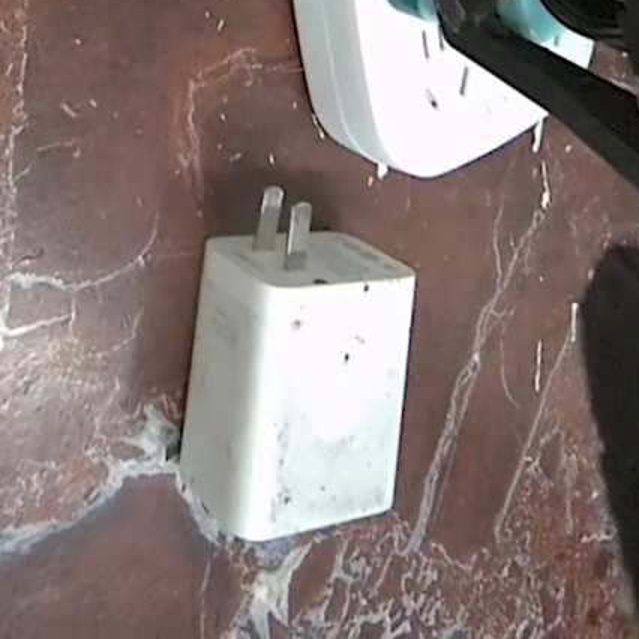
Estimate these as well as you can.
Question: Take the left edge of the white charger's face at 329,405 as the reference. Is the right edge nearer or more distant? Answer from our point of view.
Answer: More distant

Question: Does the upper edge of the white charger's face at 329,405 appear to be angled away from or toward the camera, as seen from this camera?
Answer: Toward

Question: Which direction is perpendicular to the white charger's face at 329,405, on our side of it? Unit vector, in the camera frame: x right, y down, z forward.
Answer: (0.65, 0.36, -0.67)

